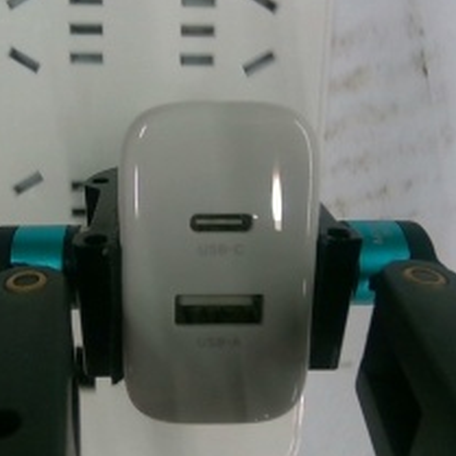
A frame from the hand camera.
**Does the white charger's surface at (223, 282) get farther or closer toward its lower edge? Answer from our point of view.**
farther

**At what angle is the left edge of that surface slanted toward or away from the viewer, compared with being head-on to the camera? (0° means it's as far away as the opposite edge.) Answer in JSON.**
{"direction": "toward", "degrees": 7}

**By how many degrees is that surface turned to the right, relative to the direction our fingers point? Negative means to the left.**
-1

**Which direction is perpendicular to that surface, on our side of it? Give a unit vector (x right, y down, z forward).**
(0.13, 0.16, -0.98)

